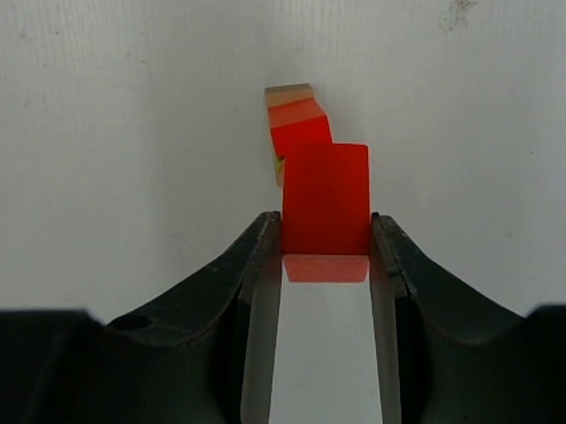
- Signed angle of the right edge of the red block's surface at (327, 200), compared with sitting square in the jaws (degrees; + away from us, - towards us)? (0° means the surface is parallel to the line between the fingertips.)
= 5
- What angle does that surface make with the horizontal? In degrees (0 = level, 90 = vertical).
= 36 deg
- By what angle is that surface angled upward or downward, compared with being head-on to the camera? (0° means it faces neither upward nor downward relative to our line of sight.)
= up by 16 deg
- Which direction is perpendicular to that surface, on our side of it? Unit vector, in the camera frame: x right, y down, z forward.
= x=-0.01, y=-0.25, z=-0.97
